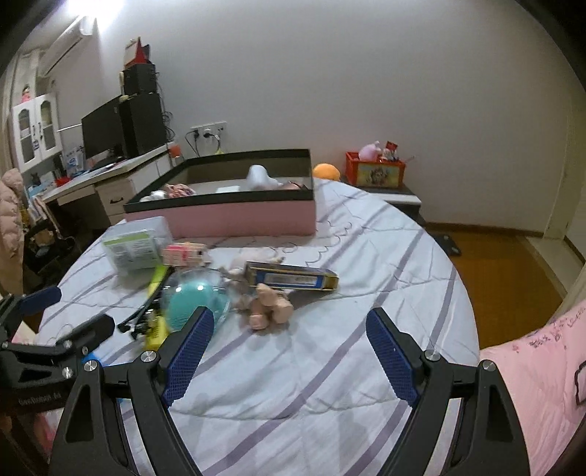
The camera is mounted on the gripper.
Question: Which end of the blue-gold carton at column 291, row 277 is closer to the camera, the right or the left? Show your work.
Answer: Ends: right column 338, row 283; left column 243, row 271
Axis, left to right (right, down, forward): [0.90, 0.18, 0.38]
Result: the left end

